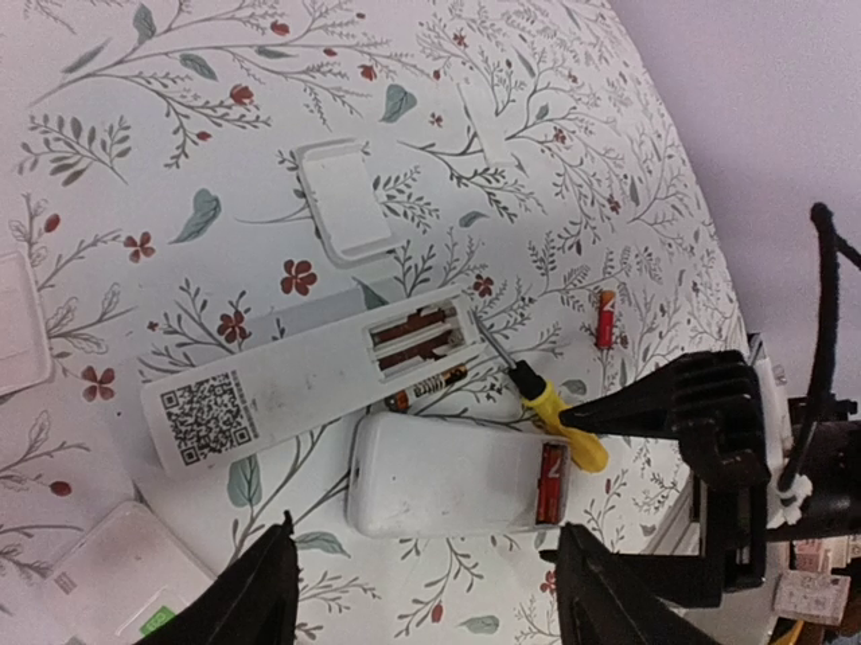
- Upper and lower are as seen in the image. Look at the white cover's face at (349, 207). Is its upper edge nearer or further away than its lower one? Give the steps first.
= Normal (right, down, forward): x=0.57, y=-0.17, z=-0.80
Result: Further away.
